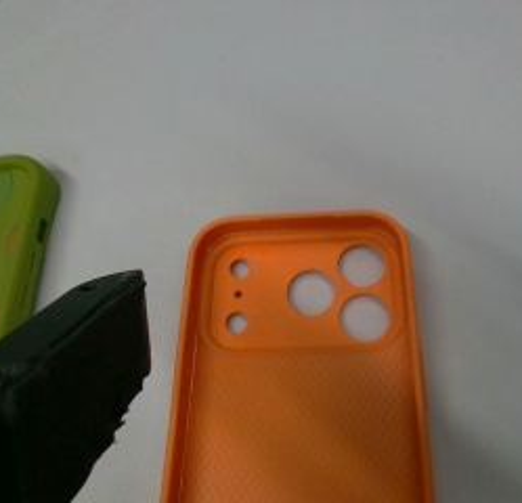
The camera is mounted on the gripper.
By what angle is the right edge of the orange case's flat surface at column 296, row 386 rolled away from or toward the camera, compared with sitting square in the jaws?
6° toward.
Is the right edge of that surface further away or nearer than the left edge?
Nearer.
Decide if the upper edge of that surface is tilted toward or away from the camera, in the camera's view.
Away.
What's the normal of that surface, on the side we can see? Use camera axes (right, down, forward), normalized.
(-0.21, -0.45, -0.87)
